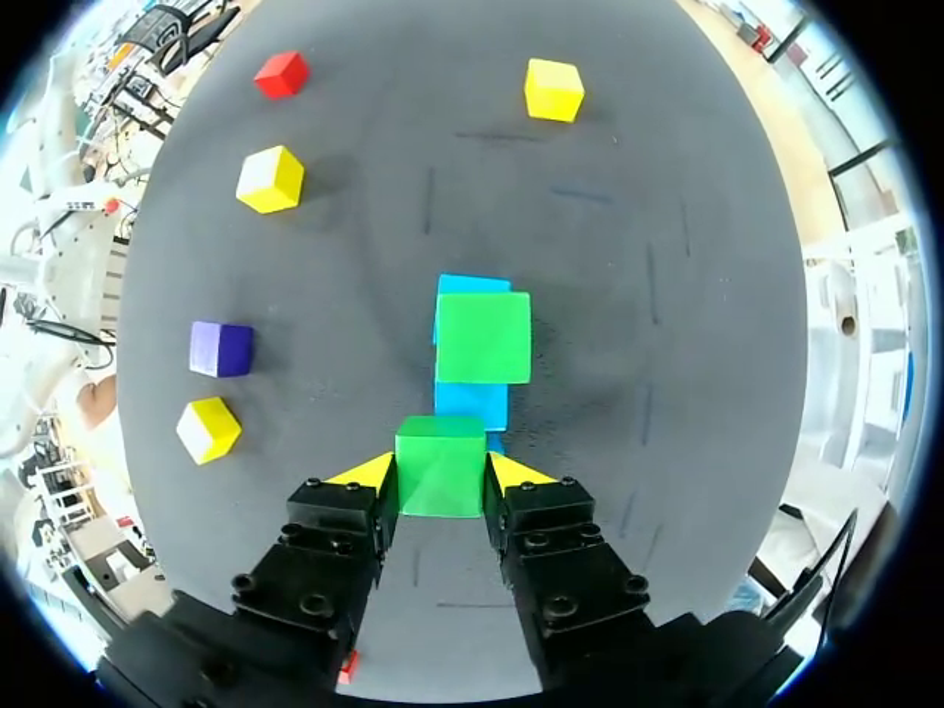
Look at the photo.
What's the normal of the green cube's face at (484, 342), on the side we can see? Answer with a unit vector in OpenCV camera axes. x=-0.01, y=0.03, z=-1.00
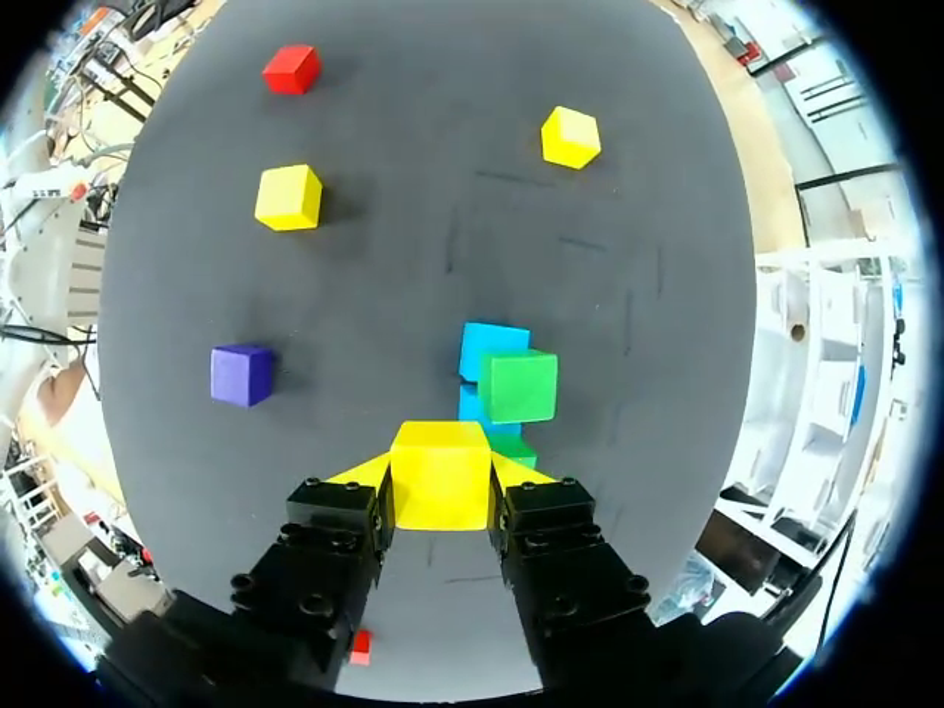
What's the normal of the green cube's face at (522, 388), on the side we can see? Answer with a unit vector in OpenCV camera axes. x=0.16, y=0.12, z=-0.98
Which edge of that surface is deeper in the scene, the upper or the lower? The lower edge.
